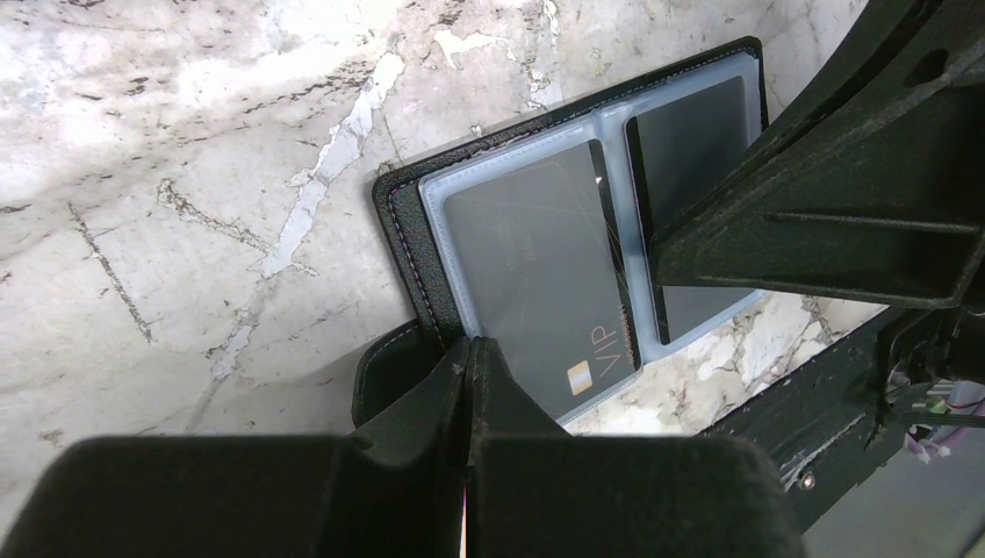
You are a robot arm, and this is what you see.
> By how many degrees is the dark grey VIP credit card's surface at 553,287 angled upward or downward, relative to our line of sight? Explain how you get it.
Normal (right, down, forward): x=0.46, y=0.21, z=-0.86
Result: downward by 16 deg
